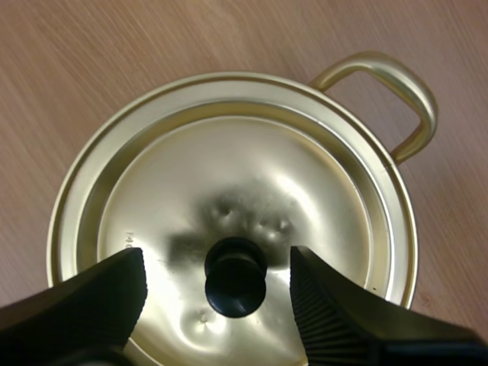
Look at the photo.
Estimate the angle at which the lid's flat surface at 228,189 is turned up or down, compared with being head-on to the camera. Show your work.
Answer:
Normal (right, down, forward): (0.02, 0.00, -1.00)
Result: Down by 1°
